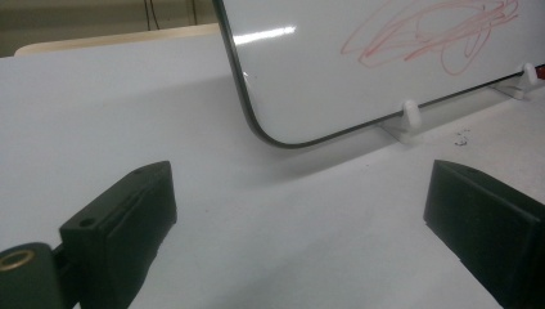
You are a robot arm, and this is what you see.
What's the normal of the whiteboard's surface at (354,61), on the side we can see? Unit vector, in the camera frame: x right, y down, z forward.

x=0.37, y=-0.02, z=-0.93

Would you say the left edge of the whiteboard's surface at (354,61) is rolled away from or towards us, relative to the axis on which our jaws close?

Towards us

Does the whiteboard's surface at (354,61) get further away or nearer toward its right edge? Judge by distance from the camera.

Further away

